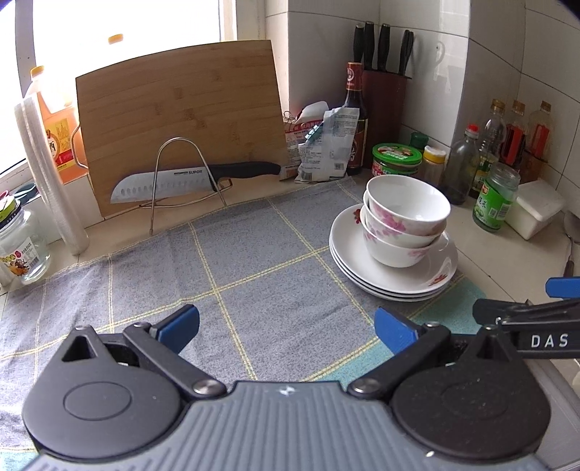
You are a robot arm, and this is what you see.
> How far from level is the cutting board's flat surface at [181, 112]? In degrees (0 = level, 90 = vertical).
70°
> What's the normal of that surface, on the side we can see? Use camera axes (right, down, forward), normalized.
x=0.45, y=0.28, z=-0.85
